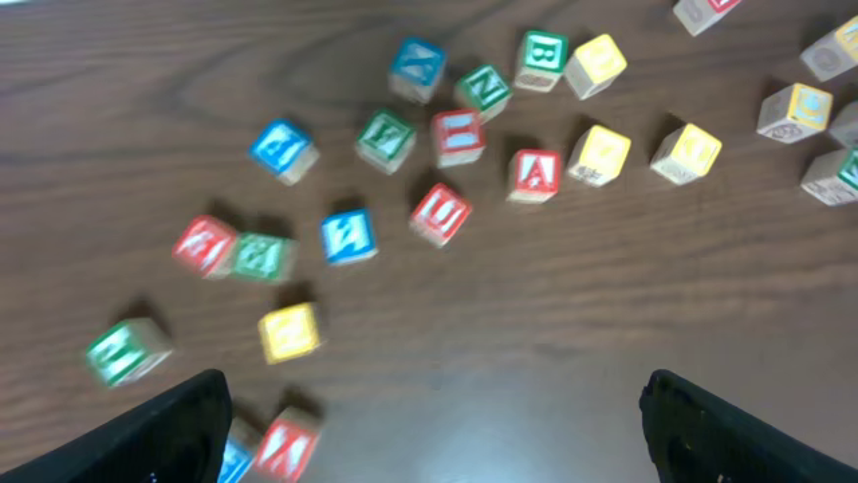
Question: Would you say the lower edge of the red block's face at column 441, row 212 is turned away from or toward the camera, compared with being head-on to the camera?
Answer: toward the camera

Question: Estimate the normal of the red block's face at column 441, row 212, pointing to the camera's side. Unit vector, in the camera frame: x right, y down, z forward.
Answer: x=0.01, y=-0.08, z=-1.00

